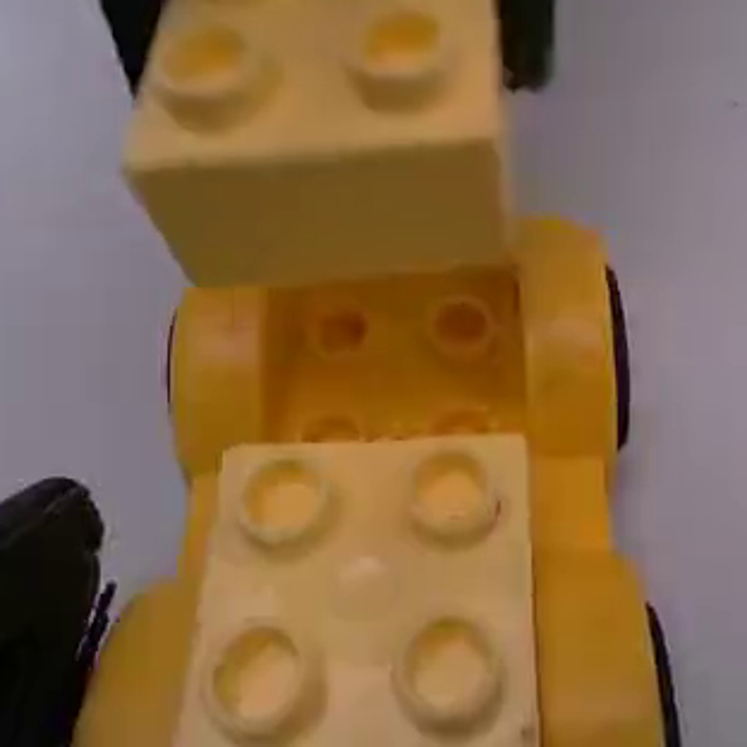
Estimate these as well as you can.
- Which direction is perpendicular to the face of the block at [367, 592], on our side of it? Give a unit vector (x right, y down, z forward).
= (-0.14, -0.52, -0.84)
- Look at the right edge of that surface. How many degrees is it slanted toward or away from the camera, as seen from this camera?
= toward by 9°
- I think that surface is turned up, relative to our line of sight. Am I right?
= yes
